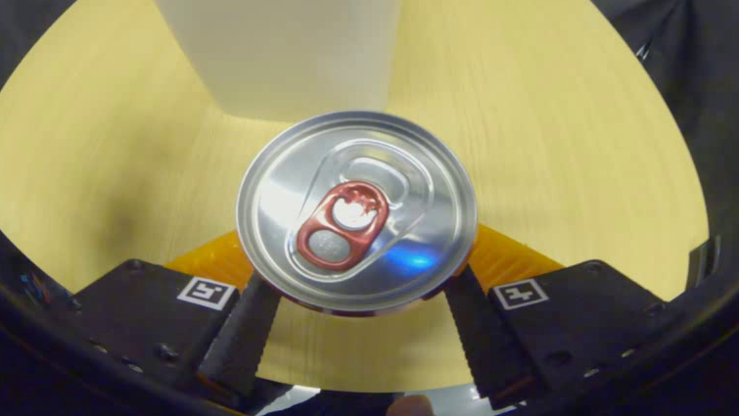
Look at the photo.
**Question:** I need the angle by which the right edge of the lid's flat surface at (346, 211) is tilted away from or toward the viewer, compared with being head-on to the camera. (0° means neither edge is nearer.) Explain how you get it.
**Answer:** Normal (right, down, forward): (-0.03, -0.07, -1.00)
Result: Toward by 6°.

